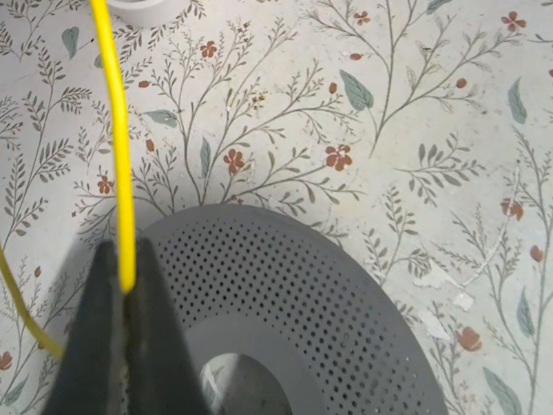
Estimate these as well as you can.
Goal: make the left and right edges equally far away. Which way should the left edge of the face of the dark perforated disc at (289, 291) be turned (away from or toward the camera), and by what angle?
Turn it 1° away from the camera
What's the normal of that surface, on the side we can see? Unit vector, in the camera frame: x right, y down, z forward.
[0.00, -0.11, -0.99]
